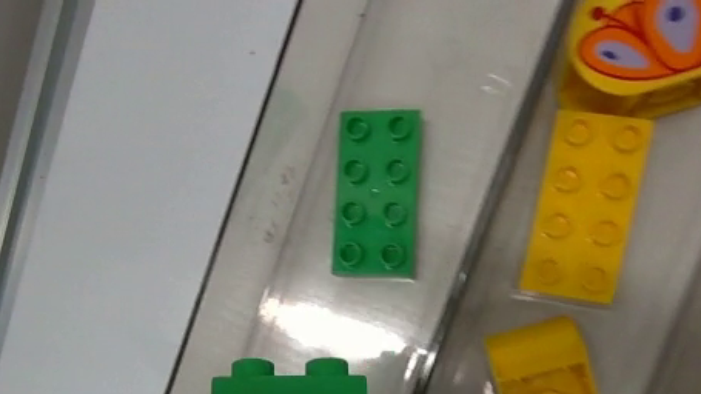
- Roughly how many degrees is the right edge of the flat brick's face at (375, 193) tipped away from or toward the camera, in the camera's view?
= Toward the camera by 9°
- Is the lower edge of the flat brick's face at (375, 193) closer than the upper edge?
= Yep
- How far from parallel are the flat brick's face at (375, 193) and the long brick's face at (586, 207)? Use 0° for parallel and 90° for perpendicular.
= 2°
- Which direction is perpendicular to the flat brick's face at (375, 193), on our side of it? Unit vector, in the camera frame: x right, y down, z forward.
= [-0.20, -0.24, -0.95]
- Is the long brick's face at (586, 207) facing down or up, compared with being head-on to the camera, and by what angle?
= Up by 13°
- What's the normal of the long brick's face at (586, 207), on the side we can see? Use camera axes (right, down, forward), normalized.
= [-0.16, -0.25, -0.95]
